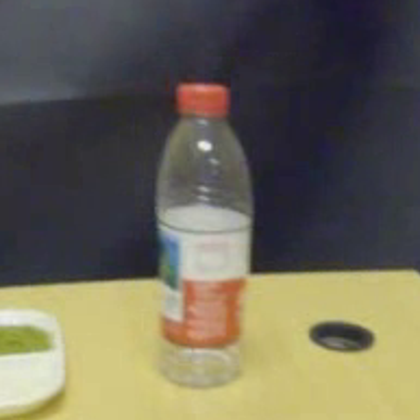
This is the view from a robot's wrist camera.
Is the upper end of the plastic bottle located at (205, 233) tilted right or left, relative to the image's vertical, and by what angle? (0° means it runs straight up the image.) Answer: 1 deg right.
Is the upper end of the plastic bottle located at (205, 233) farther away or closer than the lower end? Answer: Closer.
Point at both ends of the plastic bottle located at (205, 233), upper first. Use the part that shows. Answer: (201, 81) and (198, 385)
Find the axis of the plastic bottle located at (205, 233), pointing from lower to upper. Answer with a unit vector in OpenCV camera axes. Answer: x=0.02, y=-0.99, z=-0.16
